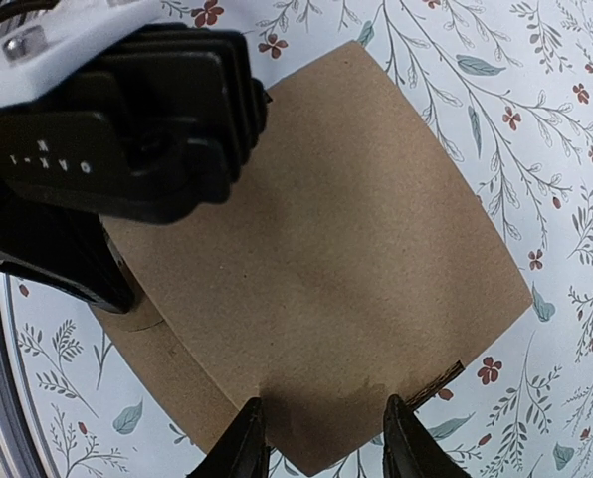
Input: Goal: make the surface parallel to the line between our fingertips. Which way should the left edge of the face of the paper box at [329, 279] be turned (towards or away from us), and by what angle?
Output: turn it away from us by 4 degrees
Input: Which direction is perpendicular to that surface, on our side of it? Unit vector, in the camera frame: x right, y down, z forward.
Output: x=0.00, y=0.00, z=-1.00
